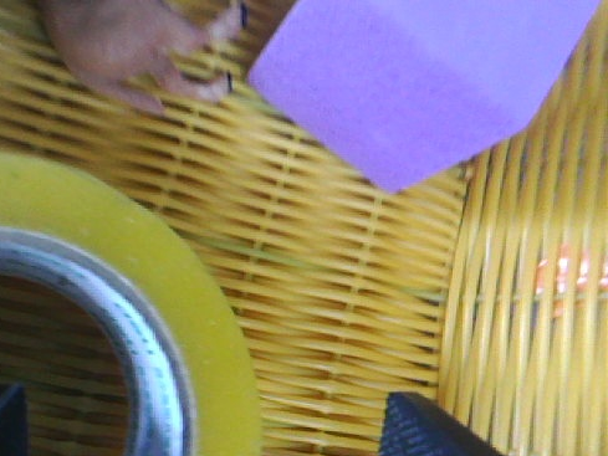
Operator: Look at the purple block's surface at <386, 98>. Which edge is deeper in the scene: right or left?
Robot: Left.
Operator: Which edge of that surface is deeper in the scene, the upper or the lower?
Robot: Lower.
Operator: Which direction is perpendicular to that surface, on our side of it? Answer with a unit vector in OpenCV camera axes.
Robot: (-0.48, 0.80, -0.34)
